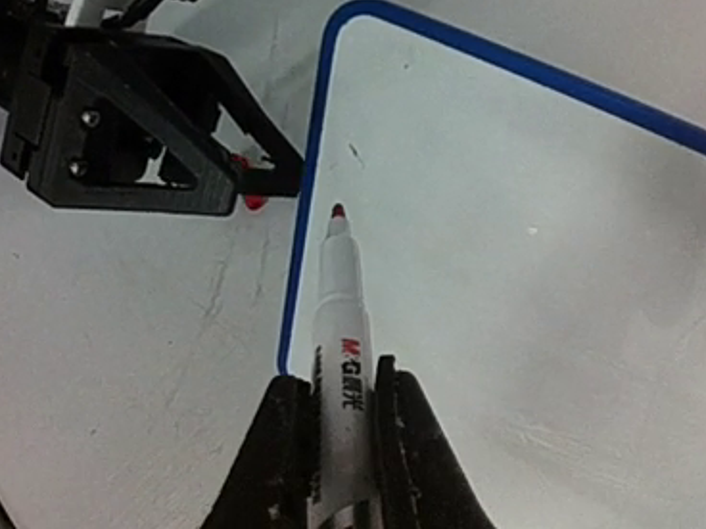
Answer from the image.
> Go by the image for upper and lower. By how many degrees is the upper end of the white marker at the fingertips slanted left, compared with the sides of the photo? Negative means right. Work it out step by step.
Ends: upper <336, 206>; lower <348, 528>
Result: 2
